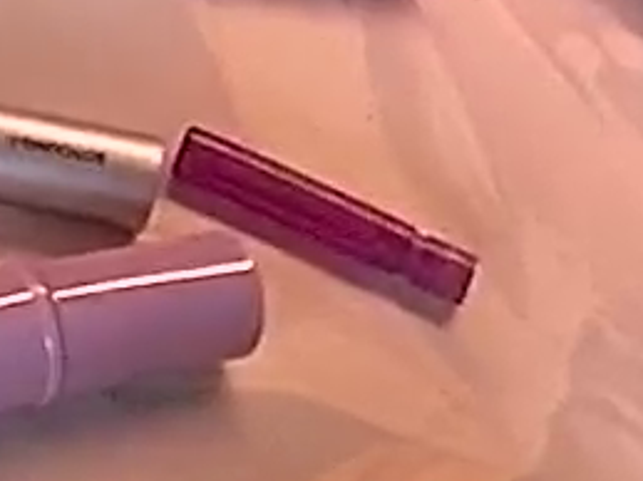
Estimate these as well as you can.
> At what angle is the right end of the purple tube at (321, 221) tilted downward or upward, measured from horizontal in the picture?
downward by 24°
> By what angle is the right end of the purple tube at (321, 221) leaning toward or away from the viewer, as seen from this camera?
away from the viewer by 3°
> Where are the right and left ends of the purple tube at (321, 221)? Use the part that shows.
(469, 289) and (172, 155)
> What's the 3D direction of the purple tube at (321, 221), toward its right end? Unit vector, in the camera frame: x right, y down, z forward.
[0.92, 0.40, 0.05]
